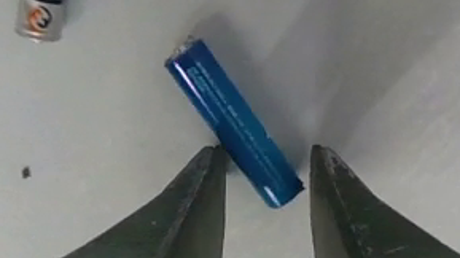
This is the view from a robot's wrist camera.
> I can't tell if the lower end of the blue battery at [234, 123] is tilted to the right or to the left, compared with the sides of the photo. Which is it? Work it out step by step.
Ends: lower [288, 201]; upper [179, 45]
Result: right
